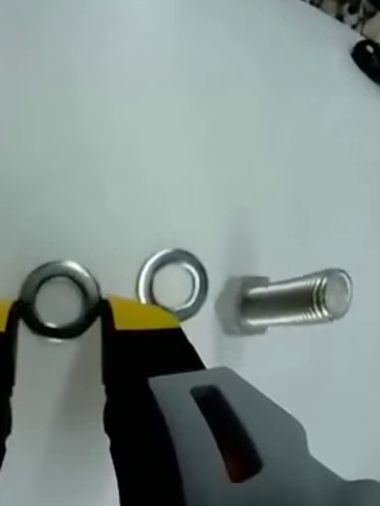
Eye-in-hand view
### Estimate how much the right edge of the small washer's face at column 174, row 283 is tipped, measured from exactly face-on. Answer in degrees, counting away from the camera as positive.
20

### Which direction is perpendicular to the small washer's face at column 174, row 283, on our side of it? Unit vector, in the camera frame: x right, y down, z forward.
[0.39, -0.17, -0.91]

